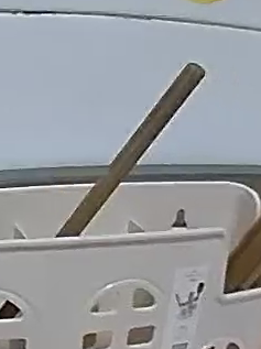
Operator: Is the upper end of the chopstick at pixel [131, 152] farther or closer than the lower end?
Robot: closer
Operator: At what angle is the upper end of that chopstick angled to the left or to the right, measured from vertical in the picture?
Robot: right by 38°
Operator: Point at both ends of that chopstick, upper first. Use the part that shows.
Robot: [199, 65] and [63, 239]
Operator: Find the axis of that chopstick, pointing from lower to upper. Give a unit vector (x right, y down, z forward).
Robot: (0.59, -0.75, -0.29)
